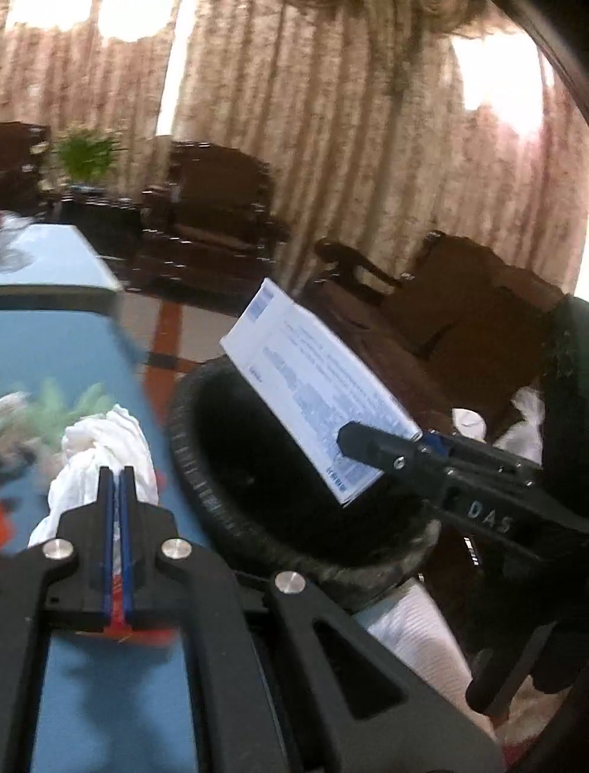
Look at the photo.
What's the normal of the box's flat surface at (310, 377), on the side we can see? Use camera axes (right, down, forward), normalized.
(-0.31, -0.20, -0.93)
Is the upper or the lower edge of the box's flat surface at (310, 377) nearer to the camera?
Lower
